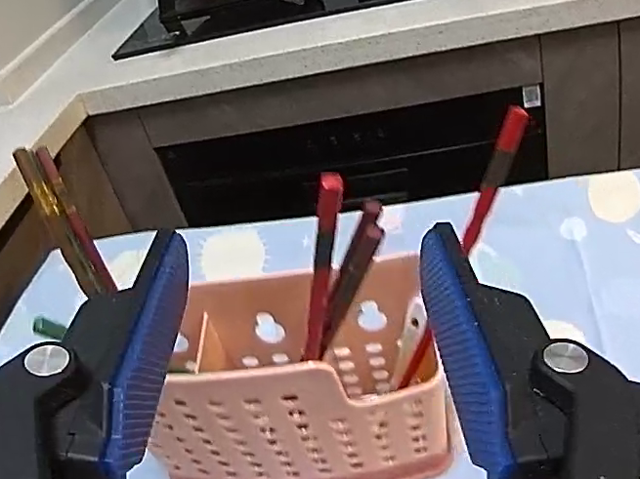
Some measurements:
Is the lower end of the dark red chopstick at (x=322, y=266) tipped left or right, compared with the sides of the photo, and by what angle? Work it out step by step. Ends: lower (x=310, y=359); upper (x=332, y=172)
Result: left by 7 degrees
